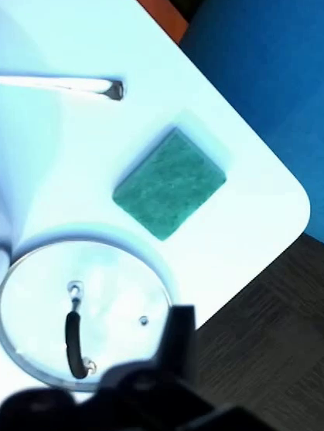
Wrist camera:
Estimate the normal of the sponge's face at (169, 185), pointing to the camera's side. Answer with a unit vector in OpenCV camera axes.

x=0.00, y=0.38, z=-0.92

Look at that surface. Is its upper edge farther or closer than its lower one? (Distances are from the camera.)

Closer

